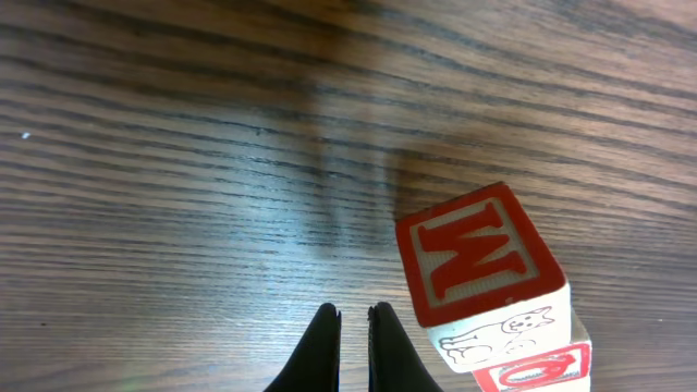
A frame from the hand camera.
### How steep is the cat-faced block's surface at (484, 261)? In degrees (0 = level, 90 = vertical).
89 degrees.

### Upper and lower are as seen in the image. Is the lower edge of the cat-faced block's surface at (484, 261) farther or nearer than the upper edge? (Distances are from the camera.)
Nearer.

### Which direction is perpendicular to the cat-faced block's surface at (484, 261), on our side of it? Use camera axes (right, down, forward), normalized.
x=-0.43, y=-0.64, z=-0.64

